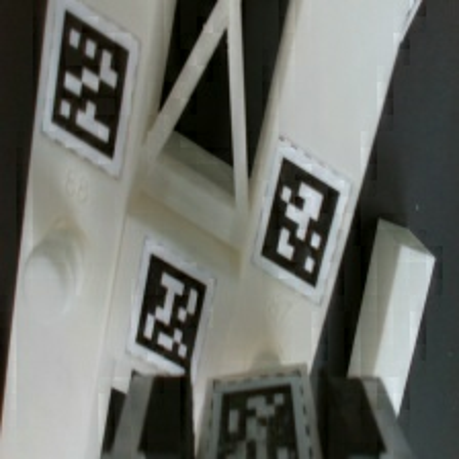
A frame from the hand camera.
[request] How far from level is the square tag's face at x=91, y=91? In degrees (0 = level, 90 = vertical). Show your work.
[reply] Normal (right, down, forward): [-0.01, 0.29, -0.96]
Up: [0.00, 0.30, -0.95]
Result: 1°
